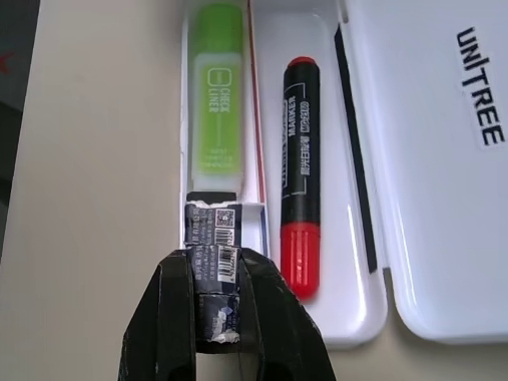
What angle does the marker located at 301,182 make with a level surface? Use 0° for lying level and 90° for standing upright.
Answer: 2 degrees.
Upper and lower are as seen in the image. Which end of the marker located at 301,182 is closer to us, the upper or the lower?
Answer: The lower end.
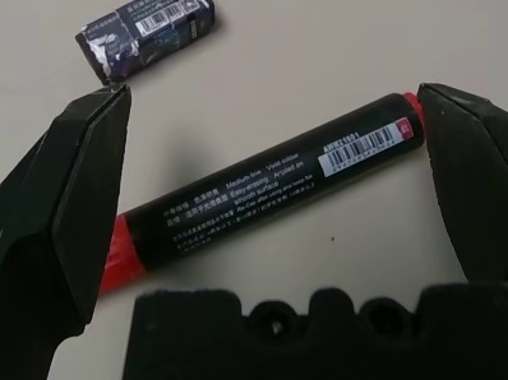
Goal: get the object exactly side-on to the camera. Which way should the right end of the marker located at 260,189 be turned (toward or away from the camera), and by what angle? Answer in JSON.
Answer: {"turn": "toward", "degrees": 8}
